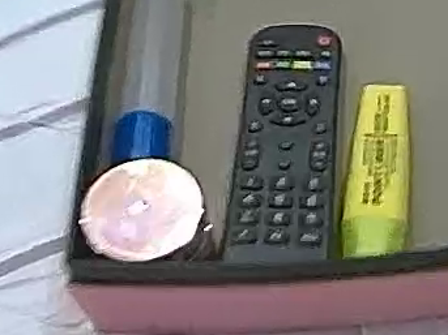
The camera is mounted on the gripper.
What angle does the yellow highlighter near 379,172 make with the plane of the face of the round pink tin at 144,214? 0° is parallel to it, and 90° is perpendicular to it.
3 degrees
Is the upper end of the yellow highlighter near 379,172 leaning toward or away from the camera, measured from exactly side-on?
Away
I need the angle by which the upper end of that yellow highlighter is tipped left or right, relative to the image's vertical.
Right by 5 degrees
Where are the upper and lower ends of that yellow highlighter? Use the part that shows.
387,84 and 370,259
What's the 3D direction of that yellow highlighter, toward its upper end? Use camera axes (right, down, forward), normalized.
[0.20, -0.82, 0.54]
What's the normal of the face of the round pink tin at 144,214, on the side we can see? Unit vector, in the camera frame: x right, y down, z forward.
[-0.12, -0.52, -0.85]
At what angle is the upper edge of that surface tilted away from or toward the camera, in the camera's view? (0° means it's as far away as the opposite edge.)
Away by 28 degrees
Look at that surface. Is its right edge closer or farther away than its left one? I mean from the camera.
Closer
